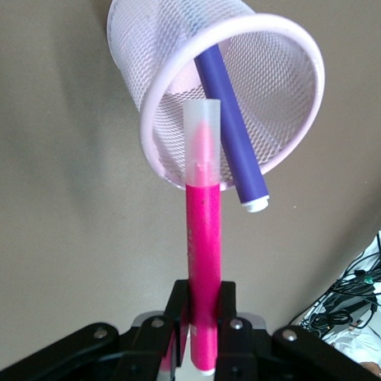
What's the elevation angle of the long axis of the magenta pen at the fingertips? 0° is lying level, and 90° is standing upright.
31 degrees
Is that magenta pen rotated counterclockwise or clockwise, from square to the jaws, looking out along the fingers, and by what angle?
1 degree clockwise
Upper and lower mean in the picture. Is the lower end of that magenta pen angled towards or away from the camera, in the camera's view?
Away from the camera
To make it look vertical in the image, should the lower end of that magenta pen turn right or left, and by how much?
0 degrees
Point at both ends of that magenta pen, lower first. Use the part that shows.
(205,375) and (202,99)
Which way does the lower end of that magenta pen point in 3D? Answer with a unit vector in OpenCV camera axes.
(0.02, 0.97, 0.26)
